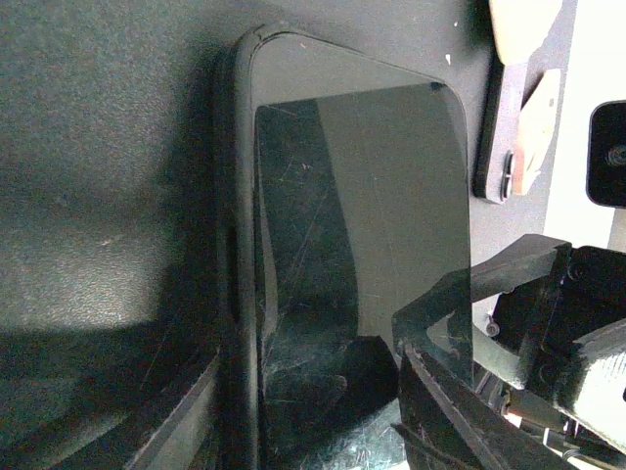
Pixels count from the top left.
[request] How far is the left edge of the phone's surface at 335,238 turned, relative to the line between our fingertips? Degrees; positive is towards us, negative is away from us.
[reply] 40
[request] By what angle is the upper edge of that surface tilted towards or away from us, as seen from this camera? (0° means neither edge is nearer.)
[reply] 0 degrees
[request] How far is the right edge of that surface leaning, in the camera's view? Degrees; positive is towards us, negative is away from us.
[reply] -42
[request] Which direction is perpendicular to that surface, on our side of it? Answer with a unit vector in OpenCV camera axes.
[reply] x=0.63, y=-0.01, z=-0.78
